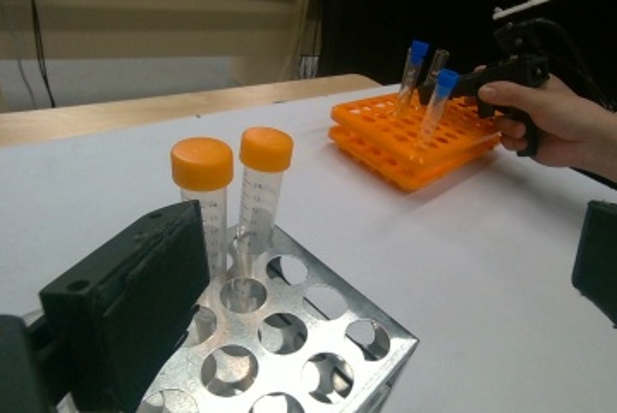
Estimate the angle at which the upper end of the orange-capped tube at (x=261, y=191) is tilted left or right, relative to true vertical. 2 deg right
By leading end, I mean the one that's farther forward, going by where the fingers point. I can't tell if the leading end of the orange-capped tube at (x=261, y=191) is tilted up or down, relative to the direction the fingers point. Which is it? Down
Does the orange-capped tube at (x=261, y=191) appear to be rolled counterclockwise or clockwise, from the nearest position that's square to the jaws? Clockwise
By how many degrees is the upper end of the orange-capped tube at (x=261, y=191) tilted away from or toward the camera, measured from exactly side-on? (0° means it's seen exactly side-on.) 33 deg toward
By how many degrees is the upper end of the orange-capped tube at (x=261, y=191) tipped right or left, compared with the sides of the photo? 8 deg right
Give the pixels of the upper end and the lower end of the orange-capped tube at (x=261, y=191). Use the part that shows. (x=270, y=128) and (x=252, y=254)
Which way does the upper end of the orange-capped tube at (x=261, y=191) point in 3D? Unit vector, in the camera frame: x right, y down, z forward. (0.18, -0.81, -0.55)
